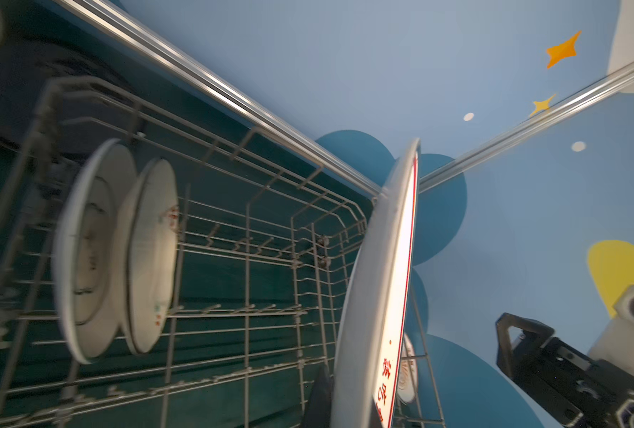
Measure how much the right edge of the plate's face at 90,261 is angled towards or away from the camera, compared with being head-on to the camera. away by 71°
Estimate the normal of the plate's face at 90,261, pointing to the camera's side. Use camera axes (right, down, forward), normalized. x=0.93, y=0.08, z=0.36
